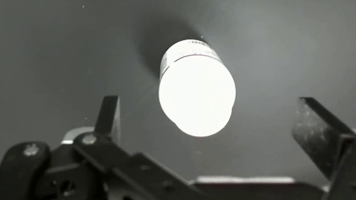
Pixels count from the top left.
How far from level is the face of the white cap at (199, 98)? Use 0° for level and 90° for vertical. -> 10°.
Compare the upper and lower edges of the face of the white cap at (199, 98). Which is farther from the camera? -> Lower.
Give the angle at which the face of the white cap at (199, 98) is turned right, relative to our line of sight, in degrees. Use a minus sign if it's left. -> 3
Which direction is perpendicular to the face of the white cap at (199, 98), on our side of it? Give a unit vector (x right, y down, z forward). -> (-0.01, 0.21, -0.98)
